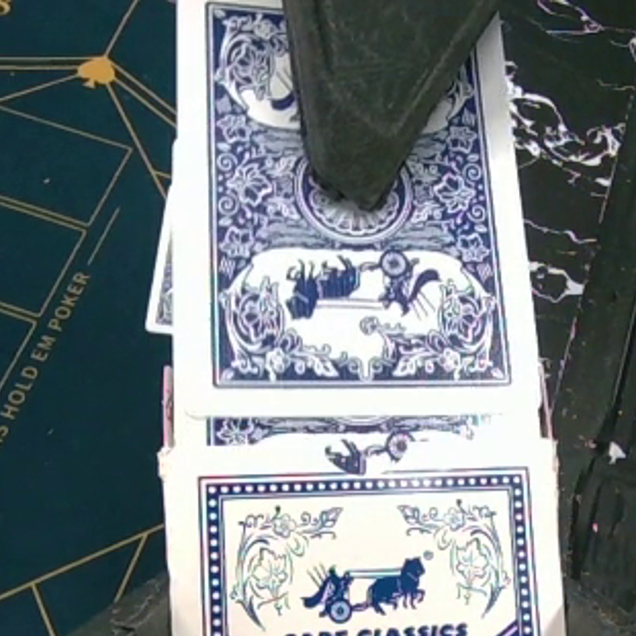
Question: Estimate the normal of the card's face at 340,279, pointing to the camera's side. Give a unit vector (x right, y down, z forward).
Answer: [0.09, -0.44, -0.90]

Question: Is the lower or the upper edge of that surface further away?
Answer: The upper edge.

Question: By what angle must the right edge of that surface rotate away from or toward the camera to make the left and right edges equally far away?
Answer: Turn it toward the camera by 7°.

